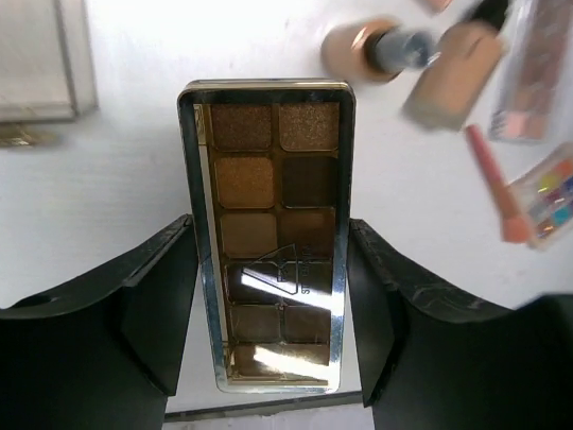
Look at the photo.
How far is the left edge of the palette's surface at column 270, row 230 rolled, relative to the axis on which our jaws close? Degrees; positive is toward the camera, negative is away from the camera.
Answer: 0
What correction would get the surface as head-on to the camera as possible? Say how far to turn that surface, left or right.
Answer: Turn it right by 3°.
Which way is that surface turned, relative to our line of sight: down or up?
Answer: Down.
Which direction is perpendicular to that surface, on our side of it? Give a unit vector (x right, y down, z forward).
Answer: x=-0.01, y=0.52, z=-0.85
